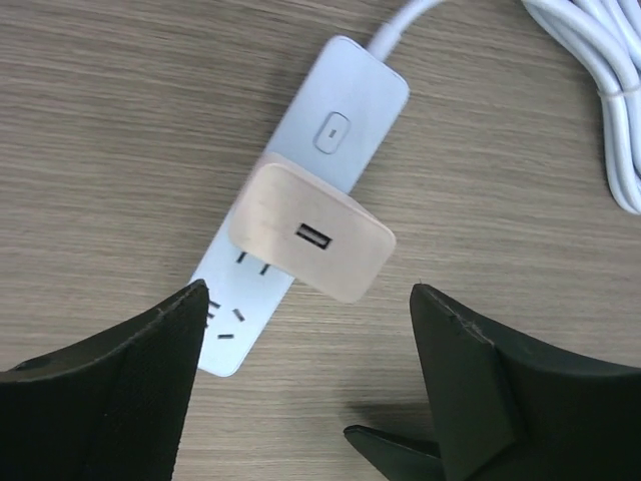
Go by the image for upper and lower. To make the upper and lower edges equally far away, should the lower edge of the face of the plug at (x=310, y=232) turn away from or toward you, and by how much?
turn it toward me by 13°
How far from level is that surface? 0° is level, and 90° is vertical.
10°
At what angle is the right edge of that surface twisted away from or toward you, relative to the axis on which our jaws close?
toward by 2°
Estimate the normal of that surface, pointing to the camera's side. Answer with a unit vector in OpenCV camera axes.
x=-0.02, y=0.24, z=-0.97
